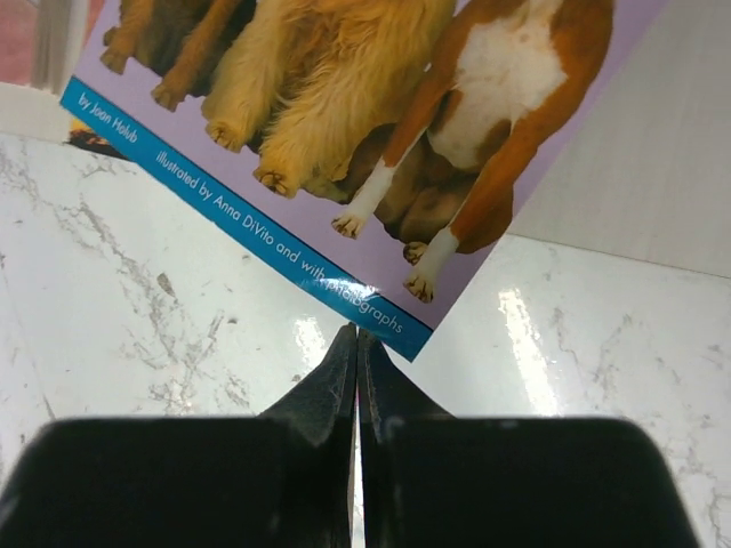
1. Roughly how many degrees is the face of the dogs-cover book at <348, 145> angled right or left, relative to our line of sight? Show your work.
Normal (right, down, forward): x=-0.22, y=0.02, z=-0.98
Result: left by 15°
